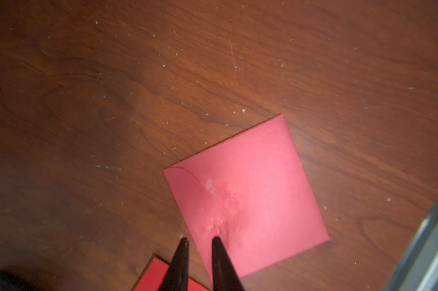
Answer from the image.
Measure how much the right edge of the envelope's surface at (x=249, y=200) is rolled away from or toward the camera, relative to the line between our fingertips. 2° toward the camera.
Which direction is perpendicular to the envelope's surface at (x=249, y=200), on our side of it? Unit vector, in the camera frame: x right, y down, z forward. [0.07, 0.05, -1.00]
